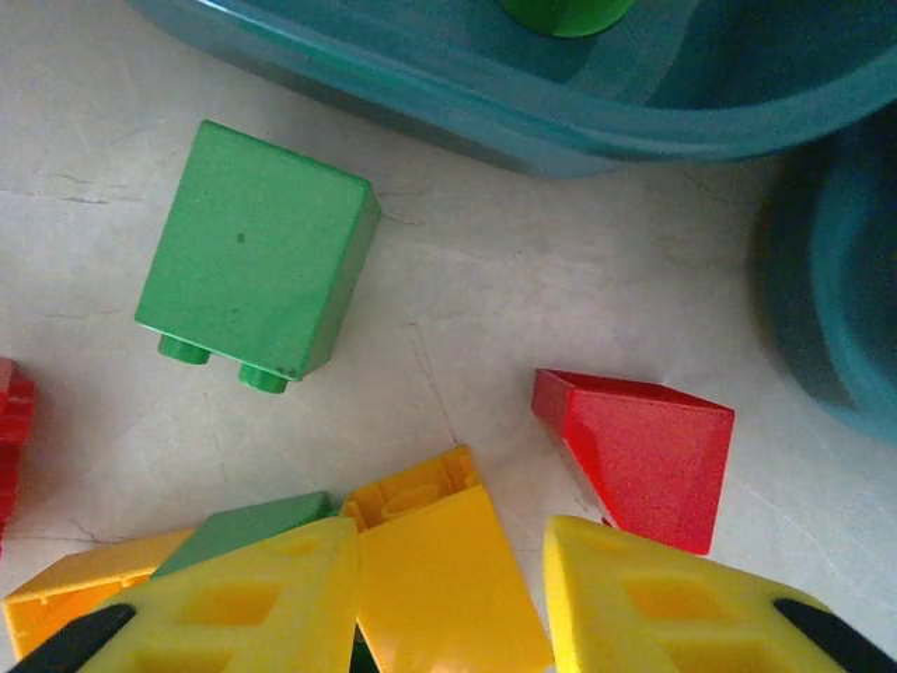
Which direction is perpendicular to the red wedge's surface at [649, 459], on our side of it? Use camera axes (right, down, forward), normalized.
[0.04, 0.06, -1.00]
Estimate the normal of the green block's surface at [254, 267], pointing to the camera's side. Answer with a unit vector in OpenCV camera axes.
[0.04, 0.06, -1.00]
